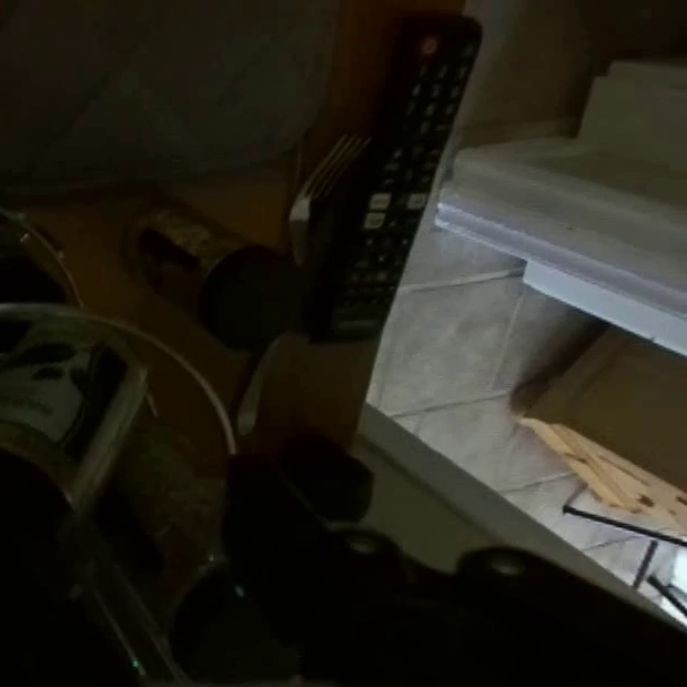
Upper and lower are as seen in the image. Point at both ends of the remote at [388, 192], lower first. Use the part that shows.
[336, 347] and [448, 14]
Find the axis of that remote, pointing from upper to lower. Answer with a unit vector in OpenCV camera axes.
x=-0.27, y=0.89, z=0.36
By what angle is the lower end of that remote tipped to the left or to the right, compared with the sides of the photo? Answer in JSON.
{"direction": "left", "degrees": 19}
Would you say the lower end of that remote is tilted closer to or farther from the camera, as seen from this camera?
Farther.
